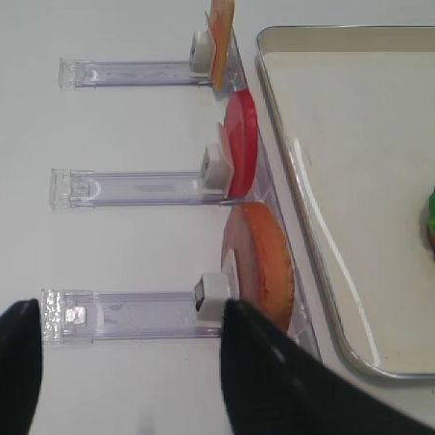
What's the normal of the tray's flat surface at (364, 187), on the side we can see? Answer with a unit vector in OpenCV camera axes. (0.10, -0.58, -0.81)
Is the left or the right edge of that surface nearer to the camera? The left edge.
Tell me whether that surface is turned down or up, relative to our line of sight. Up.
